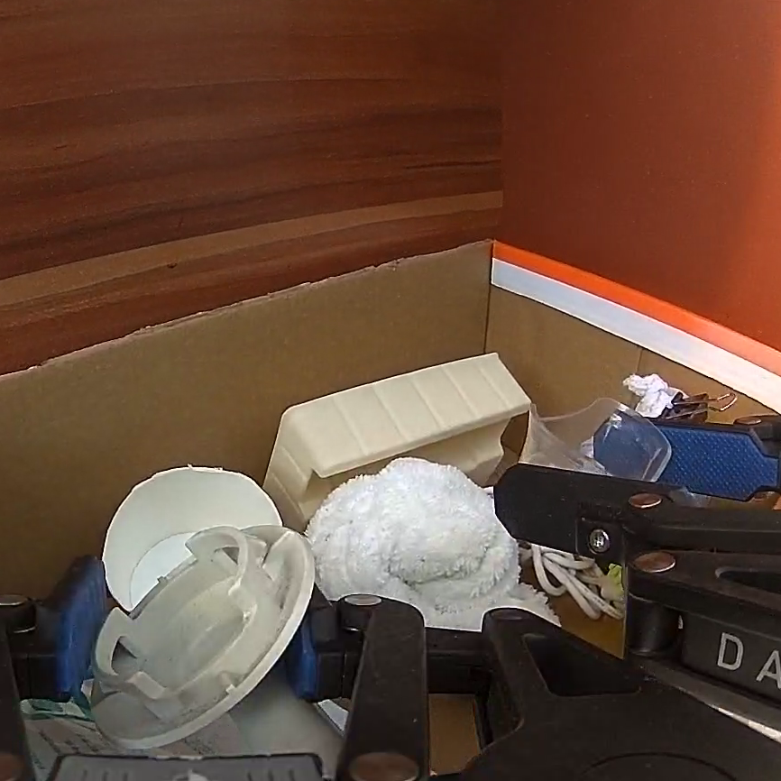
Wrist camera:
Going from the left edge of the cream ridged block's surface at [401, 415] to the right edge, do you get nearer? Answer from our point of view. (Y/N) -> N
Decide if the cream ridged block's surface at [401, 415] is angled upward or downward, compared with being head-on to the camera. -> up
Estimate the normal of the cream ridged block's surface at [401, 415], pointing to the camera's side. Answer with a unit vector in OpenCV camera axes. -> [0.34, -0.62, -0.71]
